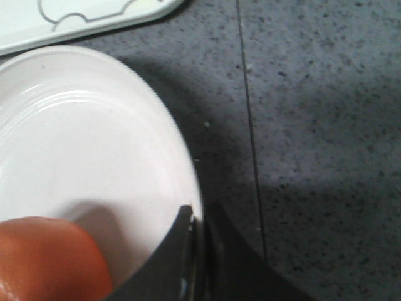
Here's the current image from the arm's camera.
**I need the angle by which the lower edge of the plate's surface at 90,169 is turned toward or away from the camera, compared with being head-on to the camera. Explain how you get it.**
Normal (right, down, forward): [-0.39, -0.14, -0.91]
Result: 7 deg toward the camera

